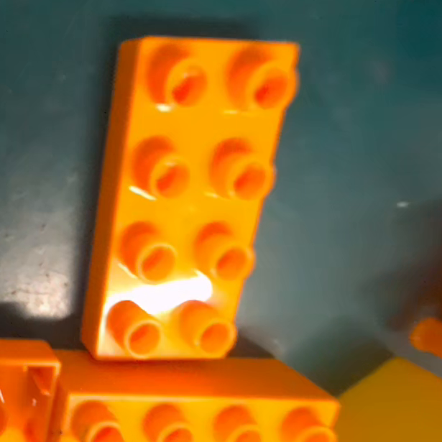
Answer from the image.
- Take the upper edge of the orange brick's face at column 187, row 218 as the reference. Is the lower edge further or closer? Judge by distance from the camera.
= Further.
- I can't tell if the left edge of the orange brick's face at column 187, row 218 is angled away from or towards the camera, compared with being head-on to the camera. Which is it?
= Towards.
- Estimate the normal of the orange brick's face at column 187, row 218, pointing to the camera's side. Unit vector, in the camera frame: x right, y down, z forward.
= x=0.56, y=0.25, z=-0.79
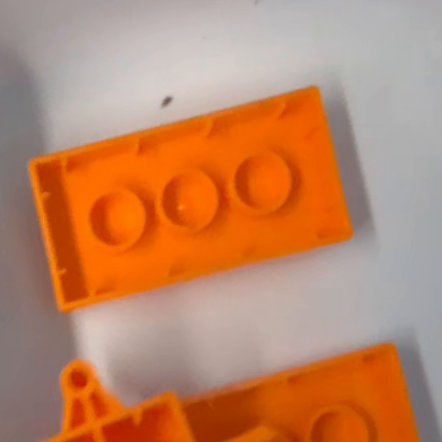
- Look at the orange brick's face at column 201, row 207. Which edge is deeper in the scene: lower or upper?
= Upper.
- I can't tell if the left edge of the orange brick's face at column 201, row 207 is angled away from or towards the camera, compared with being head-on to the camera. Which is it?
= Towards.
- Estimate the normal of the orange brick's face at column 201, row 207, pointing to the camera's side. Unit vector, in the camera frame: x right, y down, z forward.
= x=0.18, y=-0.13, z=-0.97
